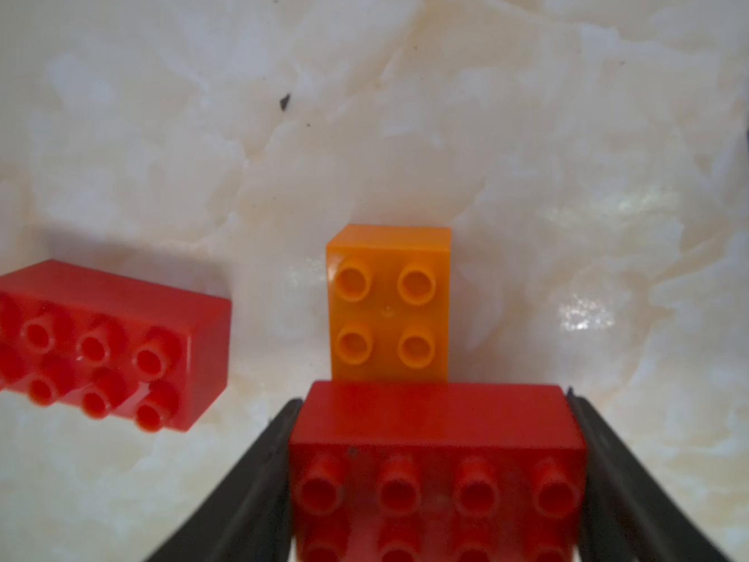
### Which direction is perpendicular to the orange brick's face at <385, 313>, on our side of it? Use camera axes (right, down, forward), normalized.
(-0.14, 0.30, -0.94)

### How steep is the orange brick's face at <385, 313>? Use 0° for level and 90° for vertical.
6 deg

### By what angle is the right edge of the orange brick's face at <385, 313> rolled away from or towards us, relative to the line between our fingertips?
away from us by 1 deg

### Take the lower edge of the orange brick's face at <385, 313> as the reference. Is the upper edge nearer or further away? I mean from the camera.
nearer

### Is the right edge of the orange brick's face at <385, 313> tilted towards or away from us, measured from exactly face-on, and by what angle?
towards us by 7 deg

